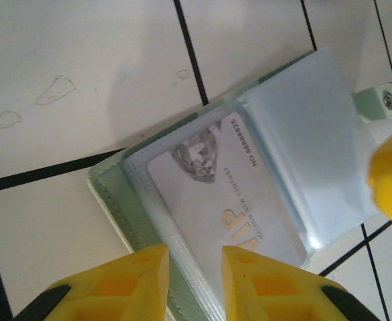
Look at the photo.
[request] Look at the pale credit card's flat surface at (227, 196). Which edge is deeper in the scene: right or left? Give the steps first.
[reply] Normal (right, down, forward): (0.50, -0.13, -0.86)
Result: the right edge
